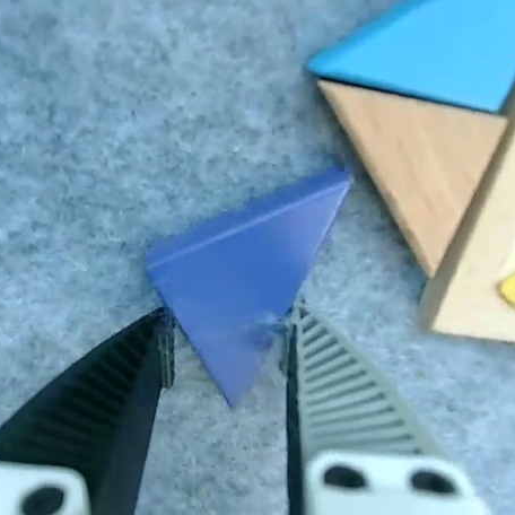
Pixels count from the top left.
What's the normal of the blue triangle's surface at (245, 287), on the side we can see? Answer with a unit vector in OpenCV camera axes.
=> x=0.12, y=0.52, z=-0.85
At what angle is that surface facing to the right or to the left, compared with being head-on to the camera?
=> right by 7°
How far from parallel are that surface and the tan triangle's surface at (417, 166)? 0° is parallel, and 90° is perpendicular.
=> 4°
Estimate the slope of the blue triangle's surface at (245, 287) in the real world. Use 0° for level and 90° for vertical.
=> 3°
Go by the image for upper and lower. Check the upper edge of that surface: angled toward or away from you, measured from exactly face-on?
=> toward
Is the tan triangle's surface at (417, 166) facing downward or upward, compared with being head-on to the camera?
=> down
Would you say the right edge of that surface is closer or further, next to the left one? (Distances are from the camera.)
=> further
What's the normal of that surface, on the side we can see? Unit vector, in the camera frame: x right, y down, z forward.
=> x=0.07, y=0.48, z=-0.88
